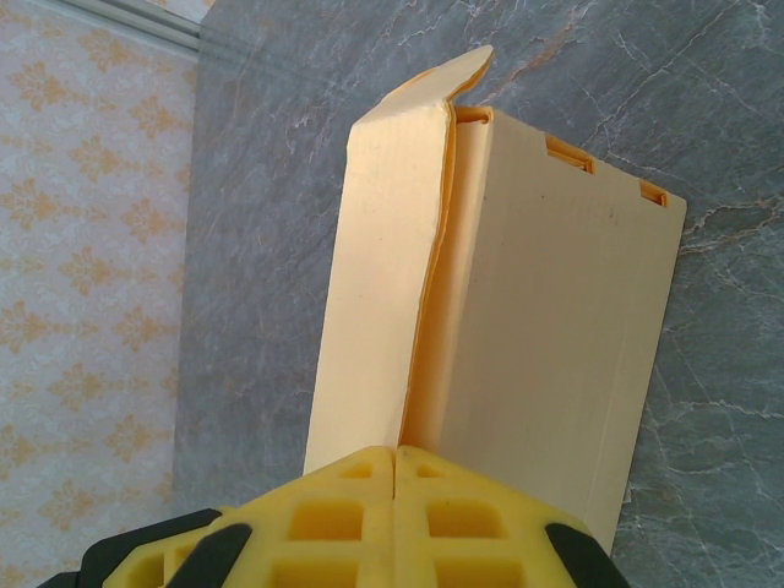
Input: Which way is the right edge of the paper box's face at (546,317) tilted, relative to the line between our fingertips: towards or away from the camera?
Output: away
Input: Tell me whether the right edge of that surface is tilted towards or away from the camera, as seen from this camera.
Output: away
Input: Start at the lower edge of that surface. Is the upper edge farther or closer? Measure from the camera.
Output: closer
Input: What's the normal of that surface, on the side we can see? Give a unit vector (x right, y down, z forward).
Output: [0.60, 0.18, -0.78]
